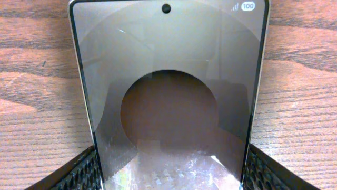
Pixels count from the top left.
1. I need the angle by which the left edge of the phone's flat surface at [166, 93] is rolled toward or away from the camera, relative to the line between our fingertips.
0°
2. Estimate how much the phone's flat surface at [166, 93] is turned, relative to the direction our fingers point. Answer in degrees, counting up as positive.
8
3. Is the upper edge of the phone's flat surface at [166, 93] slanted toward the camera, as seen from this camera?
yes
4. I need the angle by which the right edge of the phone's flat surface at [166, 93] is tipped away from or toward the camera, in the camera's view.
1° toward the camera
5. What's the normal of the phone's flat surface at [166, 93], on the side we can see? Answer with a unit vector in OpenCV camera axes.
x=0.00, y=0.31, z=-0.95
